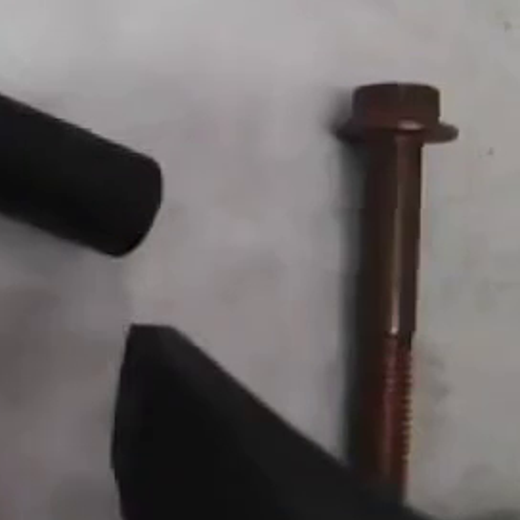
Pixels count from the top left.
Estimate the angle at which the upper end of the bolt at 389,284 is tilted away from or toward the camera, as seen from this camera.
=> 1° away
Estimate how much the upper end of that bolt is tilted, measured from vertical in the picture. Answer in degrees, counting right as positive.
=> 3
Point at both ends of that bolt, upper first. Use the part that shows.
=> 398,84 and 379,494
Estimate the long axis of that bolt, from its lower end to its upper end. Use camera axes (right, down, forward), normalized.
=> (0.08, -1.00, 0.03)
